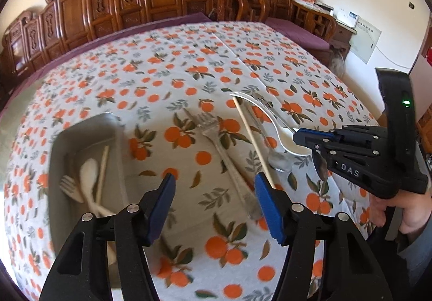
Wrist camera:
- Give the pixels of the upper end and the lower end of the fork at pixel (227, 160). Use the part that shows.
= (195, 102) and (258, 219)
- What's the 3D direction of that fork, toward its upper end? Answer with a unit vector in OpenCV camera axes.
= [-0.42, -0.80, 0.44]
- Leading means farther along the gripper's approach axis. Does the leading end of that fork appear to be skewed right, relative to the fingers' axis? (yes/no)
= no
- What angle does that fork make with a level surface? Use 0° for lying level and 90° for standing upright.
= 0 degrees
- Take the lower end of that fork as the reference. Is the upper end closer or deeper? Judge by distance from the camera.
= deeper
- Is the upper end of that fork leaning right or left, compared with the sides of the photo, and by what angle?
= left by 29 degrees
